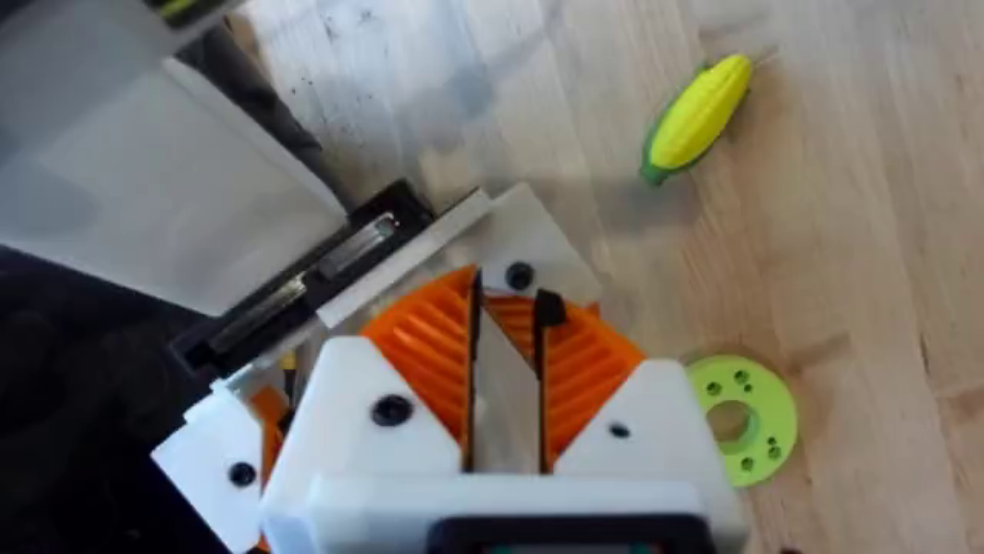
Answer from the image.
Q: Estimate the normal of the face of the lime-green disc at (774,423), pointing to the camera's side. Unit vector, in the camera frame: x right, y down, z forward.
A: x=-0.07, y=0.13, z=-0.99
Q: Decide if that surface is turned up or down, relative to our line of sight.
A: down
